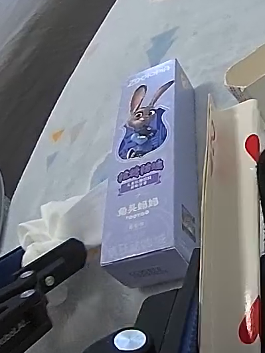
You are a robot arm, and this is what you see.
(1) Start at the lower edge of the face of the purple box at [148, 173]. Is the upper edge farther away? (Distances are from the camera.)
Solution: yes
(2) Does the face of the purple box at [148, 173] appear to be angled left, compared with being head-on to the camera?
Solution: yes
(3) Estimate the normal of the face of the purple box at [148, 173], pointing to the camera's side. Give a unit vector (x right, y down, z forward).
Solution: [-0.49, -0.58, -0.66]
